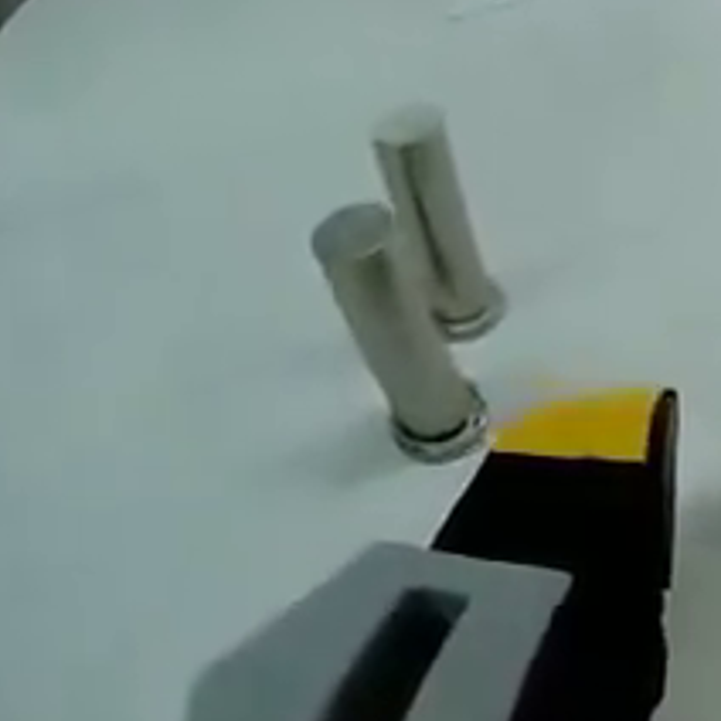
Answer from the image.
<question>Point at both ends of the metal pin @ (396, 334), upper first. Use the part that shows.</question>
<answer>(343, 208) and (458, 455)</answer>
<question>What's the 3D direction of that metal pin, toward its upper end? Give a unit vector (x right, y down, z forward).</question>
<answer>[-0.34, -0.68, -0.65]</answer>
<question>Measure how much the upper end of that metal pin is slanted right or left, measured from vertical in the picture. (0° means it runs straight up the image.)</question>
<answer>left by 25 degrees</answer>
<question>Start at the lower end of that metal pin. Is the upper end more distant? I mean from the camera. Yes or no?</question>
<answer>no</answer>
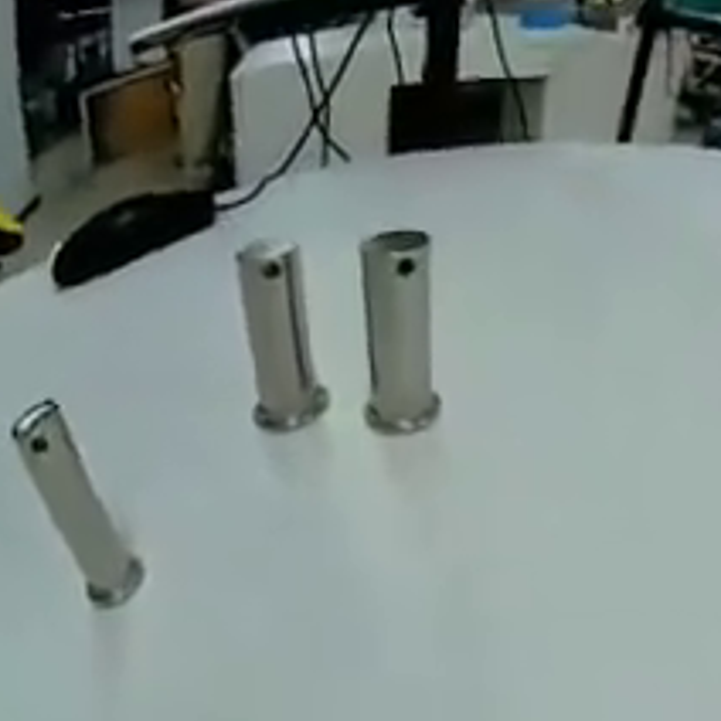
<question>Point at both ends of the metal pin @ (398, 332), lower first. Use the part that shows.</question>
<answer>(405, 433) and (393, 231)</answer>
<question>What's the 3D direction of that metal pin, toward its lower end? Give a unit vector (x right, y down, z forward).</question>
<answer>[0.13, 0.87, 0.47]</answer>
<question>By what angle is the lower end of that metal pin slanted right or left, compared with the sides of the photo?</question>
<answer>right by 3 degrees</answer>
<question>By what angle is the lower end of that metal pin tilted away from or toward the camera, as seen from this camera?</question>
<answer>away from the camera by 27 degrees</answer>
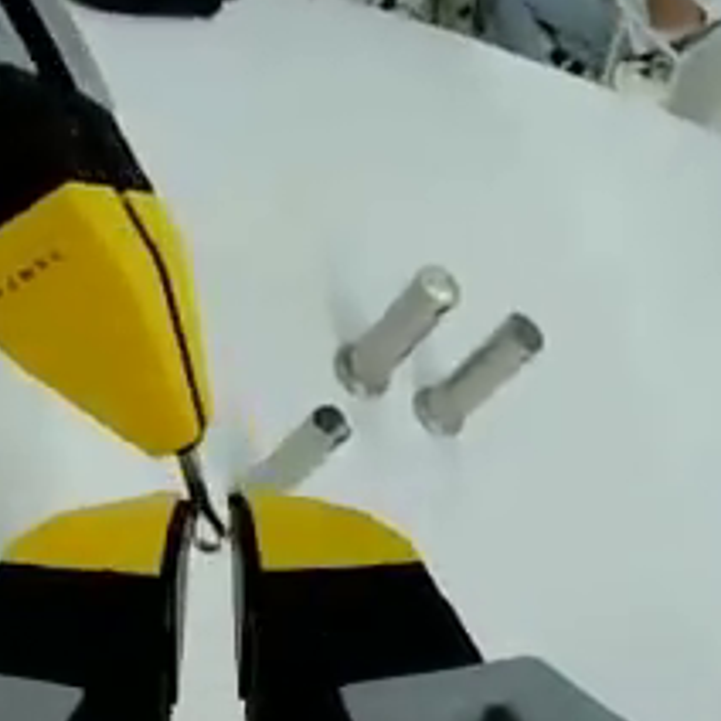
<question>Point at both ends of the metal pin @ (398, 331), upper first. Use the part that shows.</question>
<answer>(448, 274) and (346, 387)</answer>
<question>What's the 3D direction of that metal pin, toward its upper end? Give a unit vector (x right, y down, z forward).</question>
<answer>[0.50, -0.55, -0.68]</answer>
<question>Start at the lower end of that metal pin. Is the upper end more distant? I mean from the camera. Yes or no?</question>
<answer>no</answer>
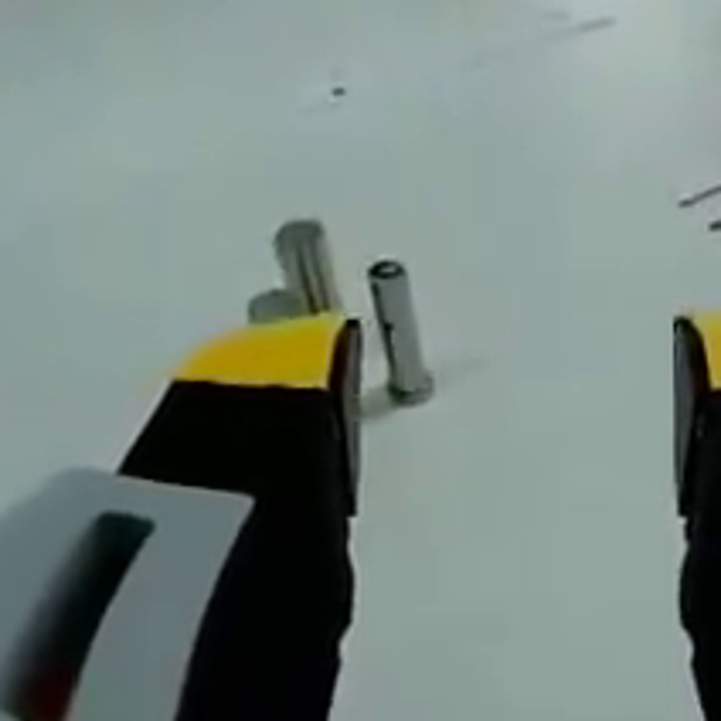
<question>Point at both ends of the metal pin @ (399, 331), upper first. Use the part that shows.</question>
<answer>(384, 260) and (415, 402)</answer>
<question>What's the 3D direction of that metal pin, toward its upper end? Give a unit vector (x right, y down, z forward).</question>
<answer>[-0.17, -0.70, -0.69]</answer>
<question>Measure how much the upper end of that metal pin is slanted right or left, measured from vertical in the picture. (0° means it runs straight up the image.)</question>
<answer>left by 12 degrees</answer>
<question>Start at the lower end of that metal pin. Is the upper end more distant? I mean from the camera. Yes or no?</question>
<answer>no</answer>
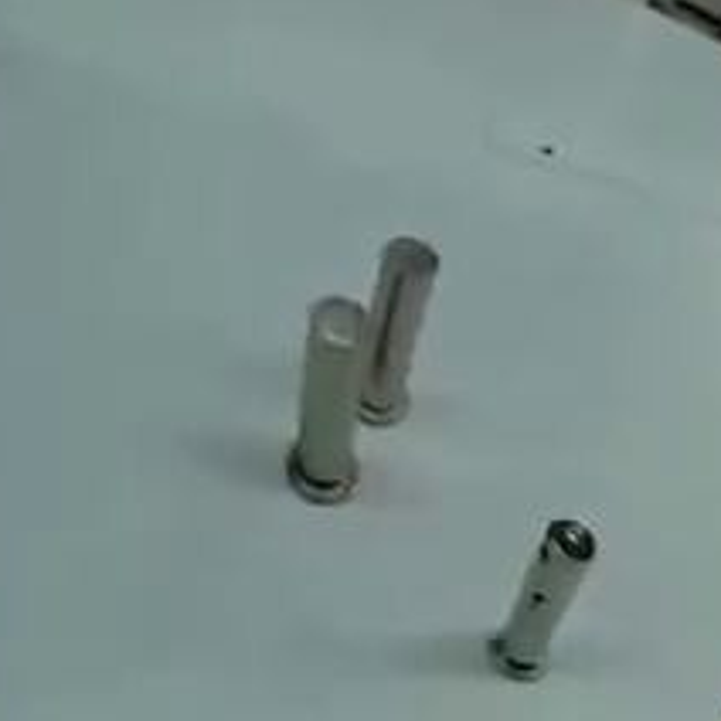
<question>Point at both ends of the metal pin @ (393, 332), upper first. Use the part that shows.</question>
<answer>(415, 238) and (378, 427)</answer>
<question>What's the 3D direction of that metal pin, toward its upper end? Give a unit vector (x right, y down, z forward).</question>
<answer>[0.13, -0.75, -0.65]</answer>
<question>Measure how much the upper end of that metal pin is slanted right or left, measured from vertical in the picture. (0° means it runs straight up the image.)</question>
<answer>right by 11 degrees</answer>
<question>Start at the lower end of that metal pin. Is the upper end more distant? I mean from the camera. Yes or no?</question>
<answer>no</answer>
